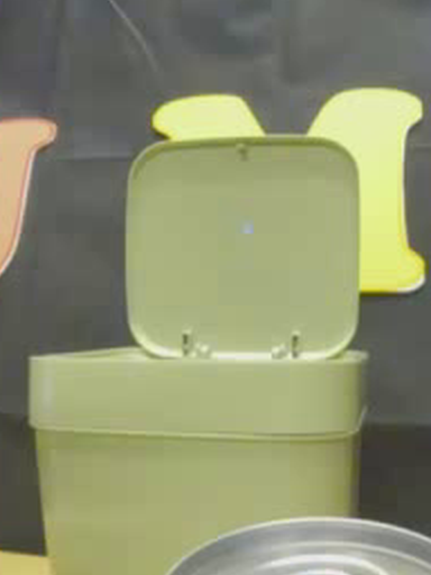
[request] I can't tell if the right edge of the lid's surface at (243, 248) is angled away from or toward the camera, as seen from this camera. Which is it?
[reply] toward the camera
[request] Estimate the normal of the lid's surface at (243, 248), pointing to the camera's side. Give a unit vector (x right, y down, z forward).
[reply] x=-0.20, y=0.04, z=-0.98
